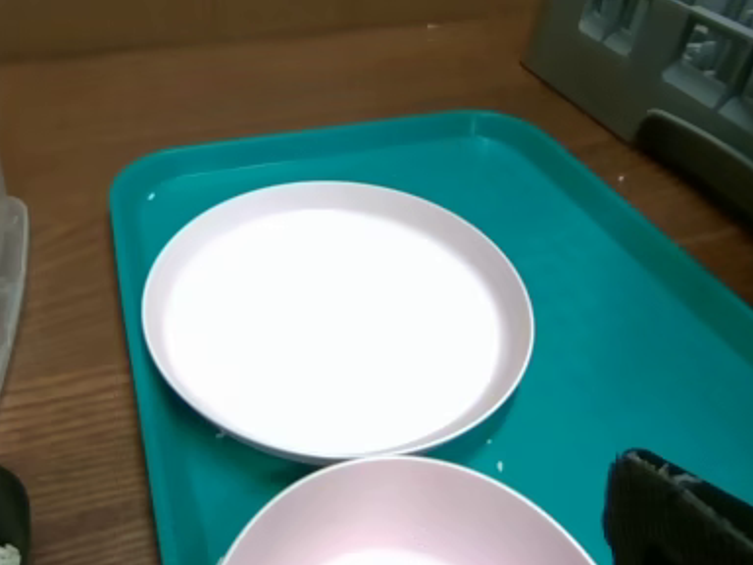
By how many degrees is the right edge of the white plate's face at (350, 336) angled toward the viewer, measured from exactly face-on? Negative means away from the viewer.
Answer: -6
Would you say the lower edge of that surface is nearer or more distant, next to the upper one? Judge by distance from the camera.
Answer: Nearer
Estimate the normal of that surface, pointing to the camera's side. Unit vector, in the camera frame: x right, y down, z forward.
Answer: x=0.11, y=-0.72, z=-0.69
